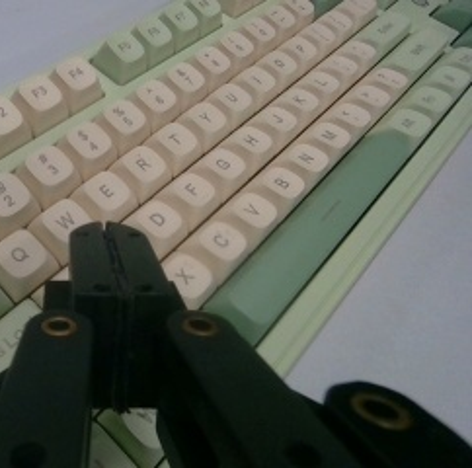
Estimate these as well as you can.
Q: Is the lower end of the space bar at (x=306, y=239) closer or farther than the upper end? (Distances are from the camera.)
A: Closer
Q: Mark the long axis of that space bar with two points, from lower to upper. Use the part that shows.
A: (x=227, y=329) and (x=399, y=132)
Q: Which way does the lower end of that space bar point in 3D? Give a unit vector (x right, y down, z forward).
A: x=-0.51, y=0.55, z=-0.66
